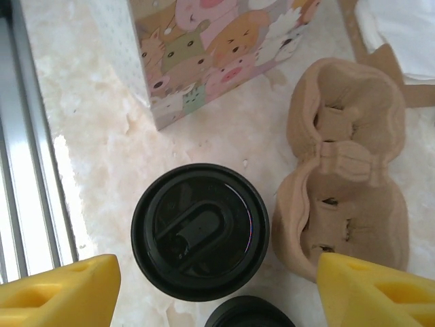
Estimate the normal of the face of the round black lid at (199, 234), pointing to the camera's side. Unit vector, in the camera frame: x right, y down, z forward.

x=0.13, y=-0.27, z=-0.95

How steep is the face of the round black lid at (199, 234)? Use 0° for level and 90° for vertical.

2°

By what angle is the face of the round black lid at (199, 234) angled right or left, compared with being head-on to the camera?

Right by 4°

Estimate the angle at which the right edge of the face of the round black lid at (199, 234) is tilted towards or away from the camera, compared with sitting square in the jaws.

Away by 7°

